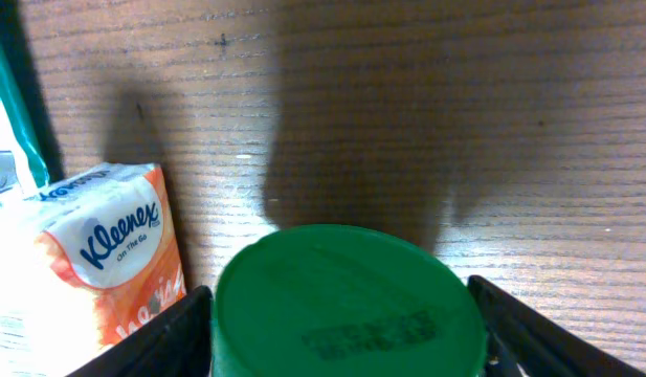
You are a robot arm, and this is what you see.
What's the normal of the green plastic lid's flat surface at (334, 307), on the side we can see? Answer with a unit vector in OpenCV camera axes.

[0.04, -0.83, -0.55]

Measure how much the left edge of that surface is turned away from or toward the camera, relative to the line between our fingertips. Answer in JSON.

{"direction": "toward", "degrees": 3}

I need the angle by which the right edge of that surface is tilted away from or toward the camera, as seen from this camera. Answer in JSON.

{"direction": "away", "degrees": 4}

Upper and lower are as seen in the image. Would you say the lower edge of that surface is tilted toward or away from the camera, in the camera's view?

toward

